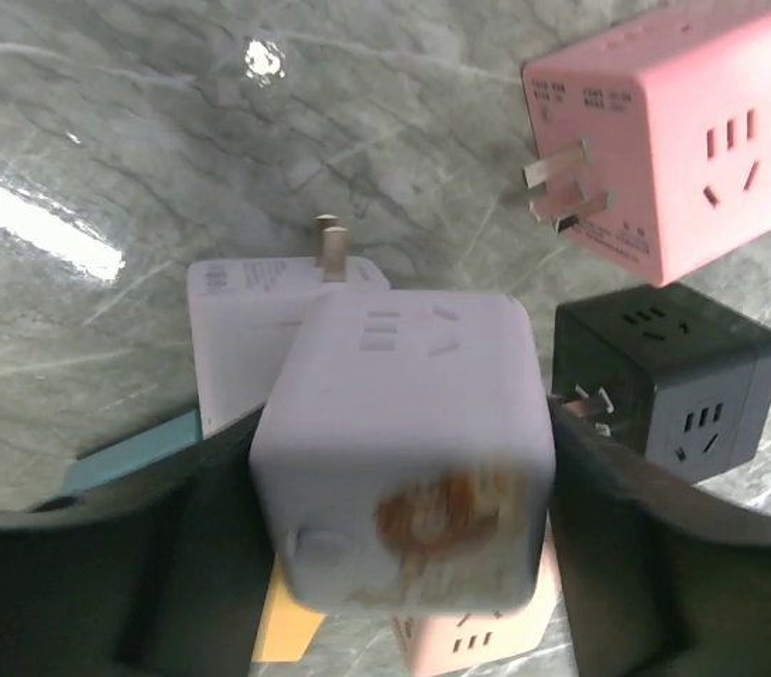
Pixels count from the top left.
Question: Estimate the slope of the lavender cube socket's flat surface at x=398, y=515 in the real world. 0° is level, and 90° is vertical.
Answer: 23°

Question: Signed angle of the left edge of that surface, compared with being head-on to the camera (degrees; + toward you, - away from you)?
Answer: -7

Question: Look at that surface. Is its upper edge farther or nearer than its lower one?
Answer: Nearer

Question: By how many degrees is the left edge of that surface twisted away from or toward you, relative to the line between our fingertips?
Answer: Away by 1°

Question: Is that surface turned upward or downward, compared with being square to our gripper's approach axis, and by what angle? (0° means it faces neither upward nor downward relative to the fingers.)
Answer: Up by 25°

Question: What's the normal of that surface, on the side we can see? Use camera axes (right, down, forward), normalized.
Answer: (-0.11, 0.43, -0.90)

